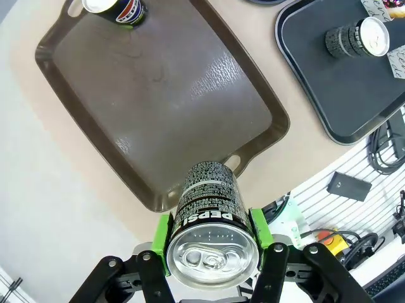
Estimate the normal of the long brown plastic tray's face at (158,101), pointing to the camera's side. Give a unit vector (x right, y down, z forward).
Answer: [-0.04, 0.34, -0.94]
